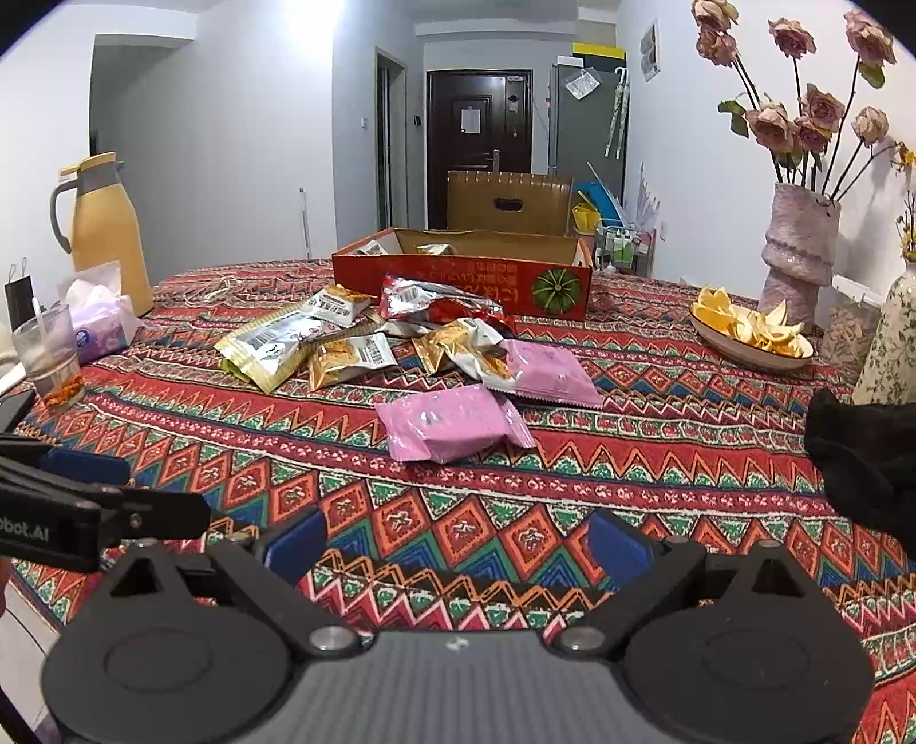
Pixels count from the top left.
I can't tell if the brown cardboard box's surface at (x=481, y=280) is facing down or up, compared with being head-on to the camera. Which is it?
down

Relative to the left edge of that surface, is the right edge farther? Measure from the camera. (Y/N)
N

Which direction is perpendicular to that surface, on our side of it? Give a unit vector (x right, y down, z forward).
x=-0.21, y=0.49, z=-0.84

